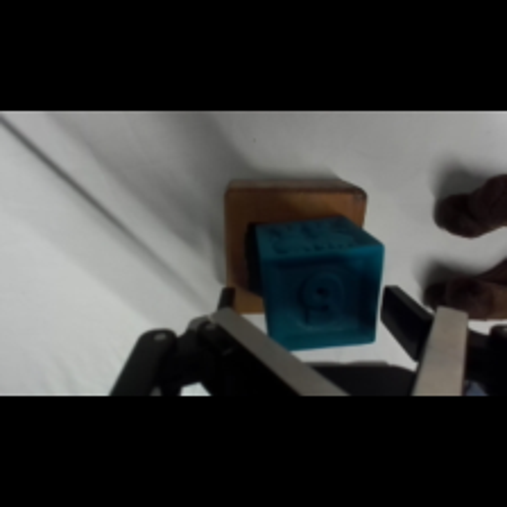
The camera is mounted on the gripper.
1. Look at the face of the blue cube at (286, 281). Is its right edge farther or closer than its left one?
Farther.
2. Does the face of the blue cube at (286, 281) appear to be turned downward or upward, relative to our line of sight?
Down.
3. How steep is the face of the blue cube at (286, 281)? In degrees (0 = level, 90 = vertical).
12°.
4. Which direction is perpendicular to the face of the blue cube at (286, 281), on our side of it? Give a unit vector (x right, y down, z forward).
(0.20, 0.24, -0.95)
